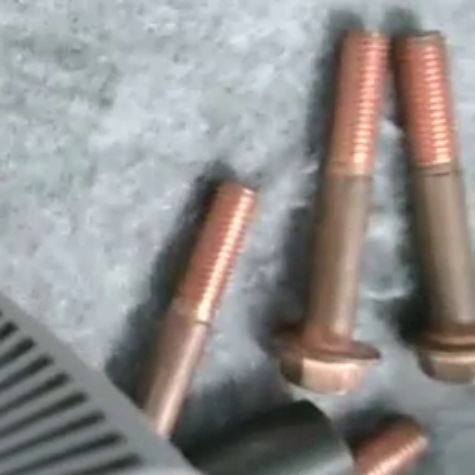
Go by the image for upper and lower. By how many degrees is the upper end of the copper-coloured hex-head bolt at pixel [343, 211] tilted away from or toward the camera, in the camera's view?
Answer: toward by 3°
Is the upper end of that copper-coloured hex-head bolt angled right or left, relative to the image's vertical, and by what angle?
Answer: right by 7°
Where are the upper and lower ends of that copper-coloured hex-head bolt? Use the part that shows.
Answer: [367, 30] and [320, 393]
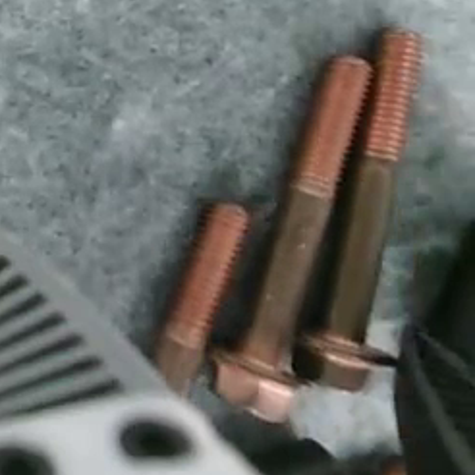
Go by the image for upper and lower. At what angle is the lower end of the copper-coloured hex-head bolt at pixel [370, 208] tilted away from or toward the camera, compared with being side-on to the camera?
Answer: toward by 6°
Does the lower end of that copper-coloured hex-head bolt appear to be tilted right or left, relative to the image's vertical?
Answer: left
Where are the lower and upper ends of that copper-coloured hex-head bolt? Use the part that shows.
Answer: [334, 388] and [406, 30]
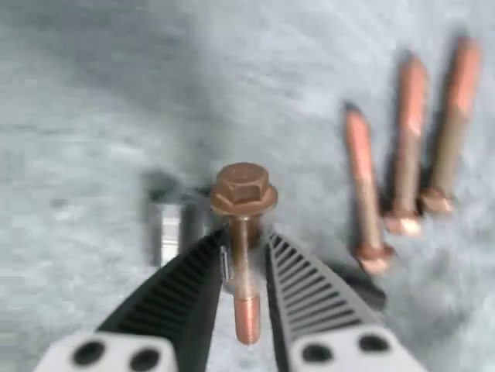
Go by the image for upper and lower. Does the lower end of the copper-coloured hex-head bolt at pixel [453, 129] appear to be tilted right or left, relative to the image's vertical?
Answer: left
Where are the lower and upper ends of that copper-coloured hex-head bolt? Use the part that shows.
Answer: [434, 212] and [472, 37]
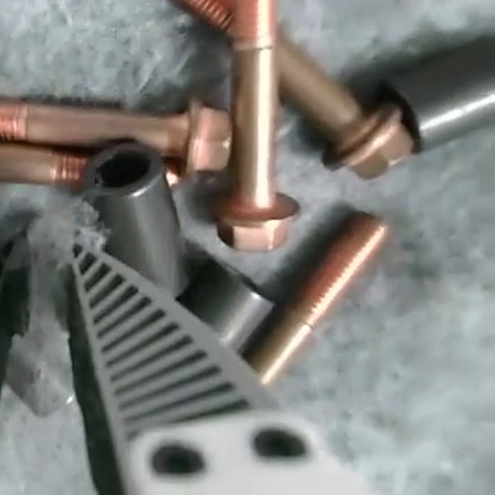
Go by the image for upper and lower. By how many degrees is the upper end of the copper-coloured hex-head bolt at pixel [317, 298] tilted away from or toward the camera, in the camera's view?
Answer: toward by 3°
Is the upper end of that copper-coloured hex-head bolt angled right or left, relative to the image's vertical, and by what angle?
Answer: right by 39°
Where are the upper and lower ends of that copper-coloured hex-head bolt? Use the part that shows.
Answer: [381, 219] and [255, 375]
